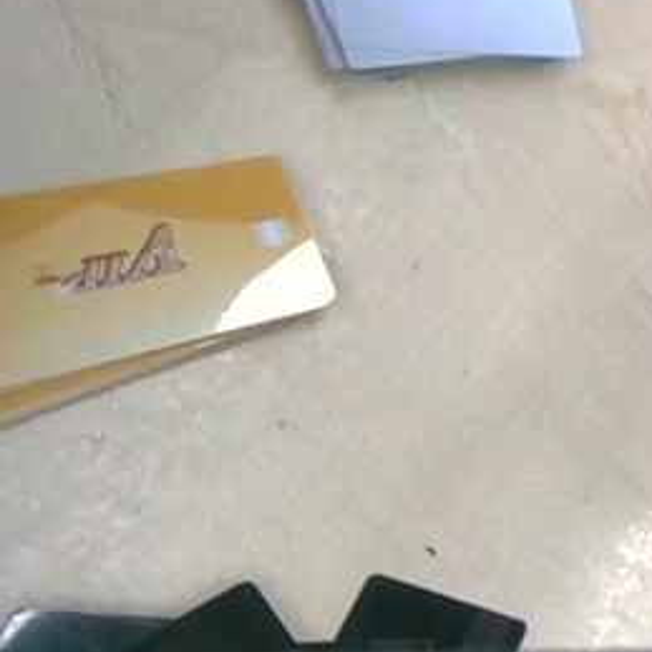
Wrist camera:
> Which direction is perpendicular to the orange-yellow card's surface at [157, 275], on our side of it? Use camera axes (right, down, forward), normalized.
(0.18, -0.27, -0.95)
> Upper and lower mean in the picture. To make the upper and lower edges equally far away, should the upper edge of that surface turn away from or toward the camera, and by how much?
turn it toward the camera by 18 deg
